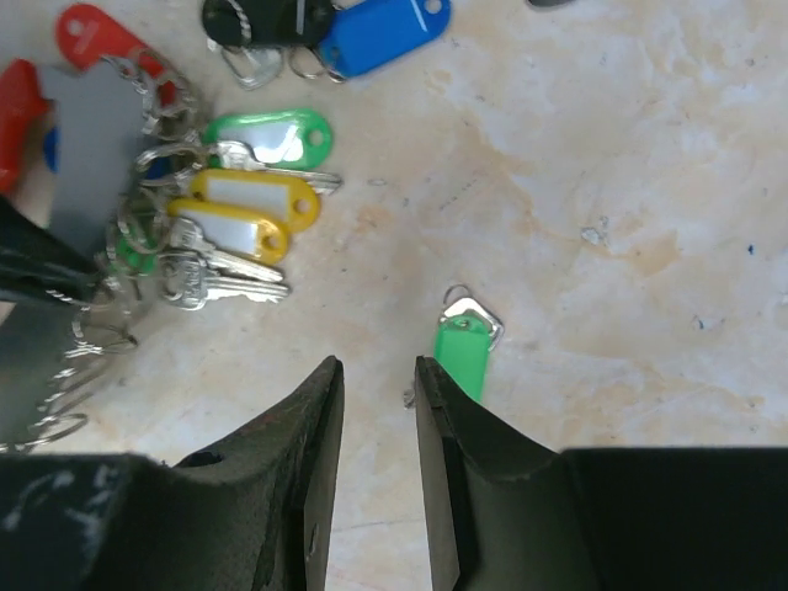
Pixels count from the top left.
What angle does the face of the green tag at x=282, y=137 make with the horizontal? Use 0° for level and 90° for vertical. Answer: 1°
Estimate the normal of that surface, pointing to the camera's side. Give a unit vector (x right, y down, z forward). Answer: [-0.03, 0.19, -0.98]
